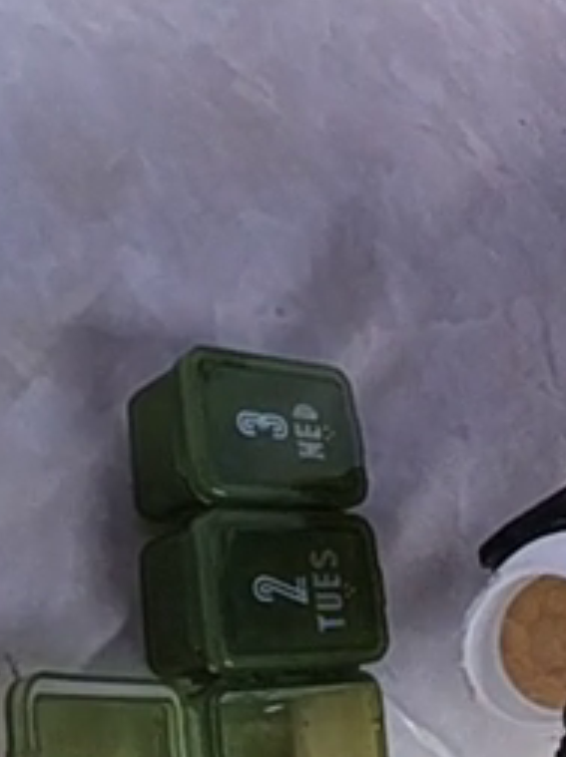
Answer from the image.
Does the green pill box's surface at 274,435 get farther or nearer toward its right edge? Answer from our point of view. Farther
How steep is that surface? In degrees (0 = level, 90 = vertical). 3 degrees
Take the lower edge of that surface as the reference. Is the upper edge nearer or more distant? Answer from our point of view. More distant
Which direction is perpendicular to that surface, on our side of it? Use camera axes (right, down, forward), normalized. [0.63, -0.35, -0.69]
